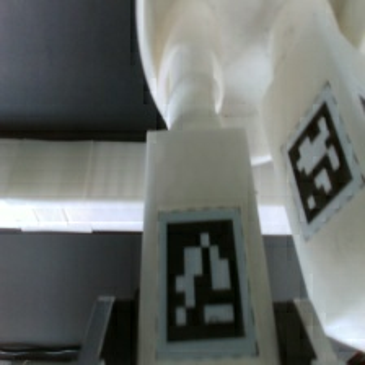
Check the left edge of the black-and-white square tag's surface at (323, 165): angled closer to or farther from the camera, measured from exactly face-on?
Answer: Farther from the camera
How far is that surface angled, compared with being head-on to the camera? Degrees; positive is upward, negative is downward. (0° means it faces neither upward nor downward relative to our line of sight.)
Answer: 9
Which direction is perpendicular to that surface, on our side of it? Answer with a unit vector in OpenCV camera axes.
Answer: (-0.84, -0.11, -0.53)
